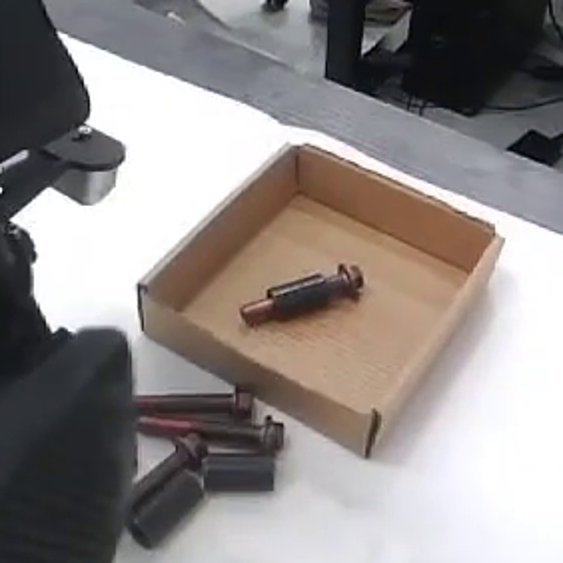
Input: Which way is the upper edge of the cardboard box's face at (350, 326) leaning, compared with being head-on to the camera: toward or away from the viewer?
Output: Away.
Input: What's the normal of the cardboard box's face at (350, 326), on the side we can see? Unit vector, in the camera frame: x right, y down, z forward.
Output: [0.04, -0.67, -0.74]
